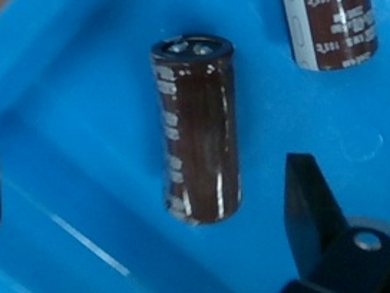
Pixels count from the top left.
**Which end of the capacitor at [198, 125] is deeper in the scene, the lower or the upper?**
lower

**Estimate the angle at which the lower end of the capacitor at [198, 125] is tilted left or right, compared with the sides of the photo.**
right by 6°

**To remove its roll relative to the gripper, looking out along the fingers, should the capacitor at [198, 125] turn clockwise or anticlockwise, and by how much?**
turn it clockwise by 5°

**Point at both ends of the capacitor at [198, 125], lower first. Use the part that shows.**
[209, 223] and [189, 35]

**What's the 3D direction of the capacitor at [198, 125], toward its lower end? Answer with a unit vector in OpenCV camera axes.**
(0.09, 0.87, 0.48)

